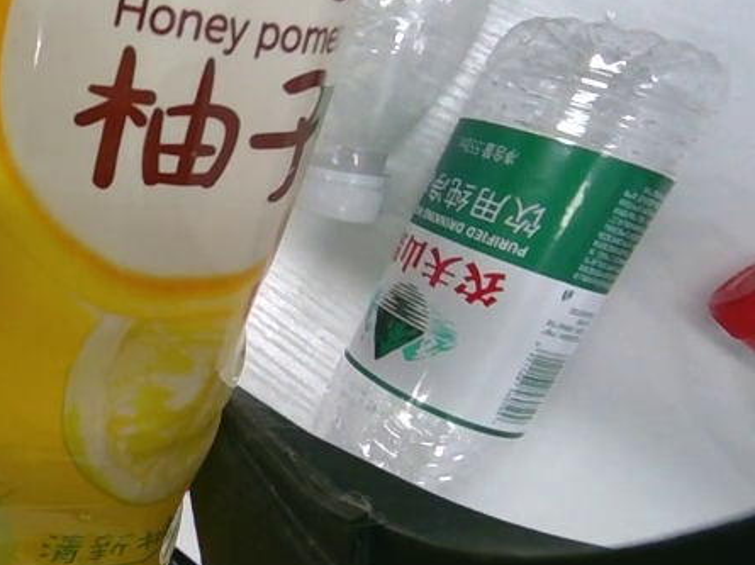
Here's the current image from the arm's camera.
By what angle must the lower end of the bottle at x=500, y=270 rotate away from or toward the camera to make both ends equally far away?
Turn it 4 degrees toward the camera.
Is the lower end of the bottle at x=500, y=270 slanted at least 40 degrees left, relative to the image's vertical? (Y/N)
N
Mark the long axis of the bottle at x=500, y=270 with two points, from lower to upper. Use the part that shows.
x=382, y=473 and x=639, y=30
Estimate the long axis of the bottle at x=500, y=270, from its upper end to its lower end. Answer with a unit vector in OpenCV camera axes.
(-0.43, 0.89, 0.14)
